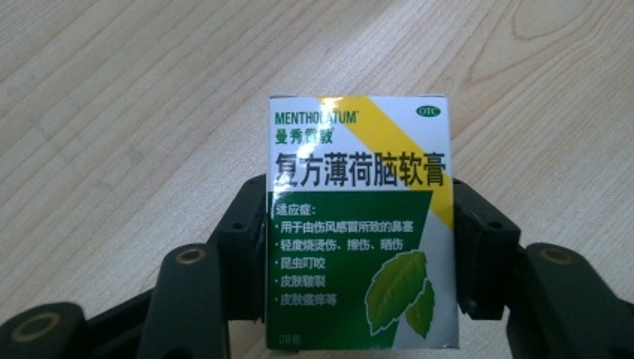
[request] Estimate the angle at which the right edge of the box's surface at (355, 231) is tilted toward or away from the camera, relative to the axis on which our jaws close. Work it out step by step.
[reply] Normal (right, down, forward): [-0.01, -0.10, -0.99]
Line between the fingertips: [1.00, 0.00, 0.00]
Result: Toward the camera by 1°
